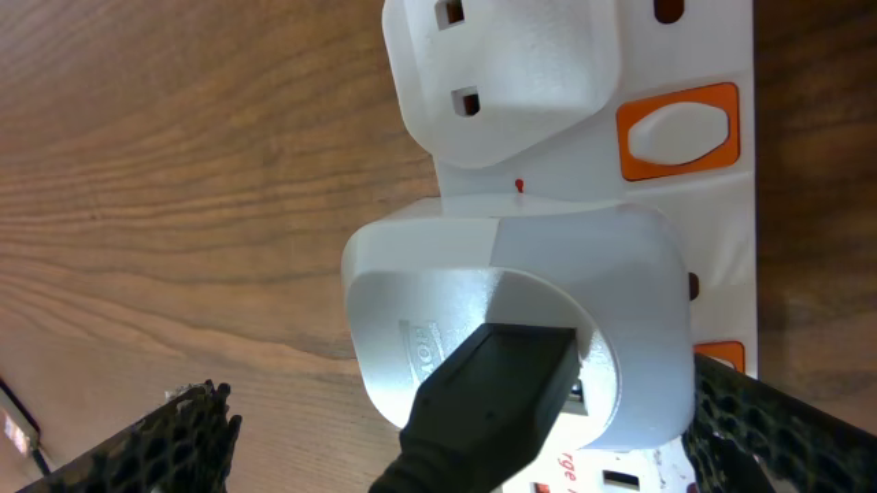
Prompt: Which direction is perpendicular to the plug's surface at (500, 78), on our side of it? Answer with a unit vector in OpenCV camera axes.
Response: (-0.47, 0.37, -0.80)

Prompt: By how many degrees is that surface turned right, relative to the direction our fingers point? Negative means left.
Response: -28

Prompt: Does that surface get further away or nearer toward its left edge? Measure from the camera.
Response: further away

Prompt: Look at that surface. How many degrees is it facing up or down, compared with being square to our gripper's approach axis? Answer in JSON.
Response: {"direction": "none", "degrees": 0}

